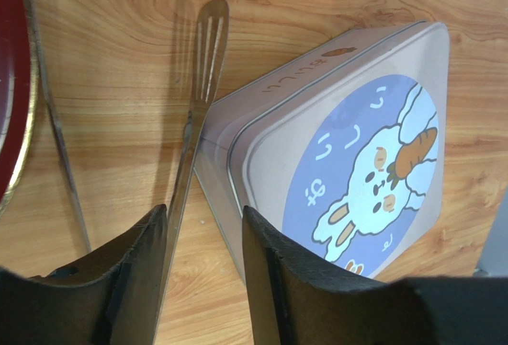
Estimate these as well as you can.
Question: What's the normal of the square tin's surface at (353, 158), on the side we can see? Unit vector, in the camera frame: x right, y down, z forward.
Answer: x=0.60, y=0.30, z=-0.74

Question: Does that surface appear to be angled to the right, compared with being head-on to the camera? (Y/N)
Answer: Y

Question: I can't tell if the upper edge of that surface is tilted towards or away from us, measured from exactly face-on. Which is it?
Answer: Towards

